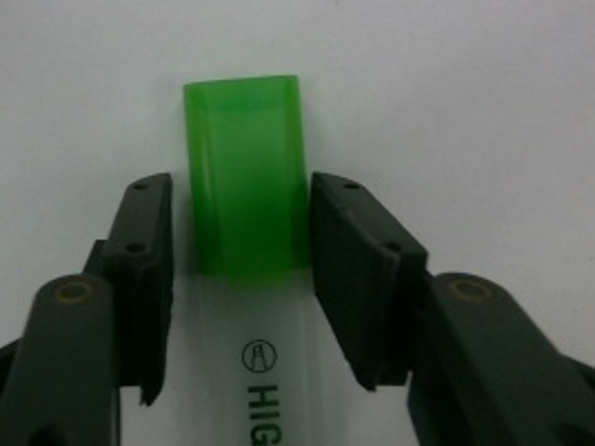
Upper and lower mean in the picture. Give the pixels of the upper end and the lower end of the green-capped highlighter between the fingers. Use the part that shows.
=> (243, 79) and (260, 445)
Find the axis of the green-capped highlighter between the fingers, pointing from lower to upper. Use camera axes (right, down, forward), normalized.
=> [-0.02, -0.97, -0.23]
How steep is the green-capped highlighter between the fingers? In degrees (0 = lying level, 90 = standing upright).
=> 4°
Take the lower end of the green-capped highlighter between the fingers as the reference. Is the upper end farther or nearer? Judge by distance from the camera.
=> nearer
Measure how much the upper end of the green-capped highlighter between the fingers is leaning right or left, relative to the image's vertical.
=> left by 3°
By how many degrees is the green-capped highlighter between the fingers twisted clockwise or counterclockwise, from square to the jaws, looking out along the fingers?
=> counterclockwise by 4°
